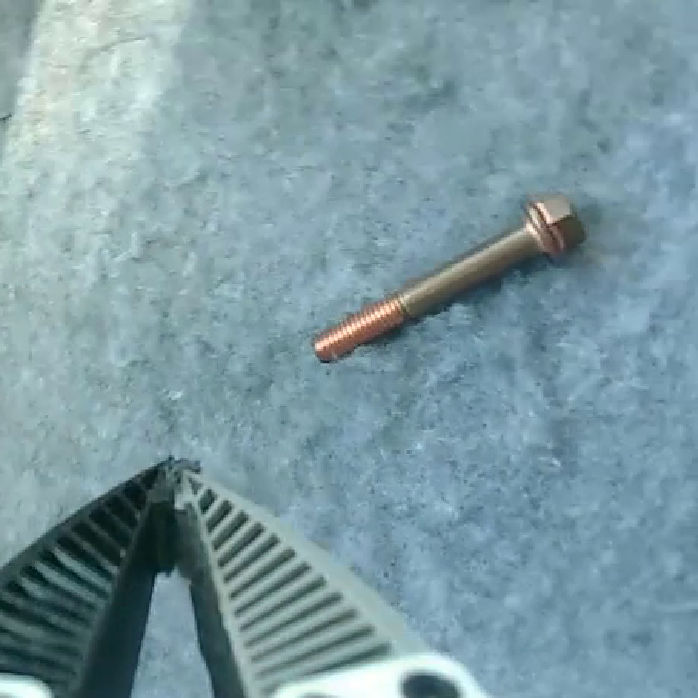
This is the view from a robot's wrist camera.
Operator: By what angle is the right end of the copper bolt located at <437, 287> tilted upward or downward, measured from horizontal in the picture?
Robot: 28° upward
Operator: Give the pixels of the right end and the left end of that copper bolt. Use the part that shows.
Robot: <577, 214> and <315, 352>
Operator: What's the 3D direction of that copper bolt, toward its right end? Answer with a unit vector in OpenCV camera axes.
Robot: [0.85, -0.45, -0.27]
